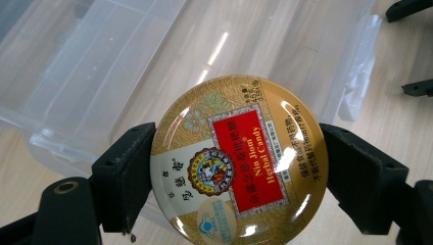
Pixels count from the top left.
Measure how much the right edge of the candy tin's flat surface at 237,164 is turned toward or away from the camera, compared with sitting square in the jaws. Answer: 0 degrees
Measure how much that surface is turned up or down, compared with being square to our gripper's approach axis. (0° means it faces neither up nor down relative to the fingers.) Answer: 20 degrees up
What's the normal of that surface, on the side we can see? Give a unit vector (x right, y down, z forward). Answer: [0.00, -0.05, -1.00]
